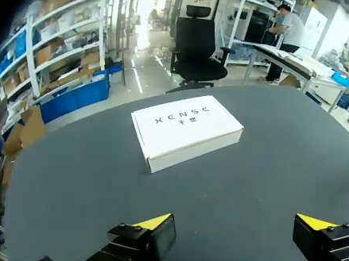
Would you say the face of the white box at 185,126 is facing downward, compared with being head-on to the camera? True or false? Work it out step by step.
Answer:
Normal (right, down, forward): [-0.01, -0.76, -0.65]
Result: False.
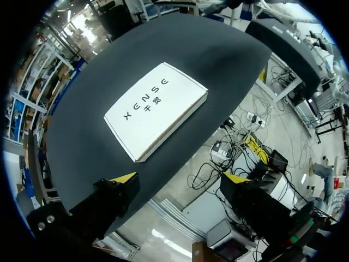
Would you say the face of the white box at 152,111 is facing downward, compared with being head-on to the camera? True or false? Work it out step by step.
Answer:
Normal (right, down, forward): [-0.13, -0.28, -0.95]
Result: False.
